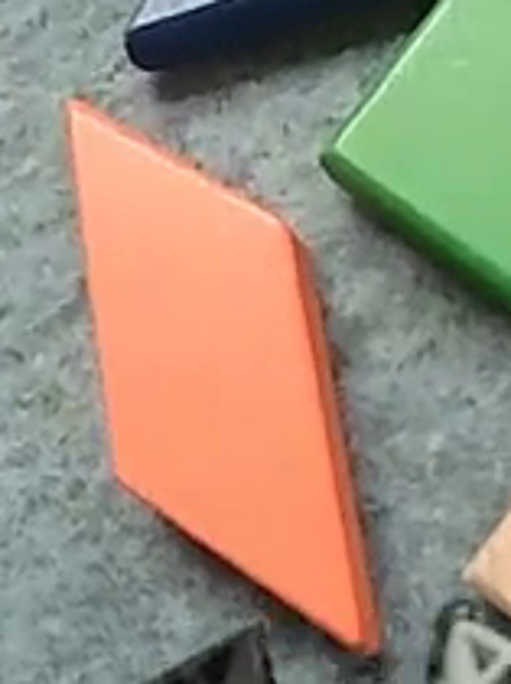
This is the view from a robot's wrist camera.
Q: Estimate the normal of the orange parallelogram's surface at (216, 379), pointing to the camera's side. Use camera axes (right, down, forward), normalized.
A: x=-0.31, y=-0.27, z=-0.91
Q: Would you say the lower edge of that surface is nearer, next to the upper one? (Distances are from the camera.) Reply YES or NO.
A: YES
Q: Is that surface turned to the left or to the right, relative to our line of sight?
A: to the left
